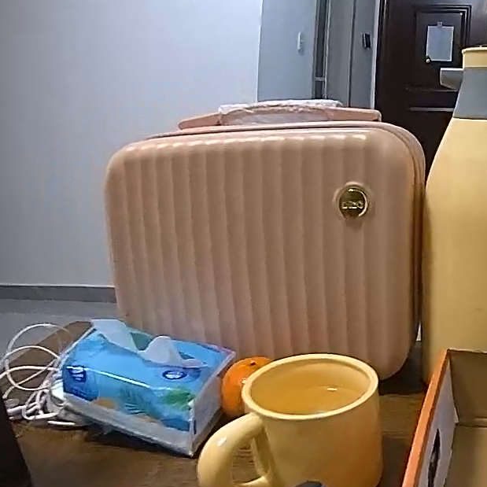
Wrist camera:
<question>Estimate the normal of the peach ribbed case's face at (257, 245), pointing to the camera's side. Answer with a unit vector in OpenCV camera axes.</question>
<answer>(-0.38, 0.23, -0.90)</answer>
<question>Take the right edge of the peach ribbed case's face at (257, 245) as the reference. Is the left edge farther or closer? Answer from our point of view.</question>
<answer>Farther.</answer>
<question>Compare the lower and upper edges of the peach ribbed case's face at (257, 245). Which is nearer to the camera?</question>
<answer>The upper edge.</answer>
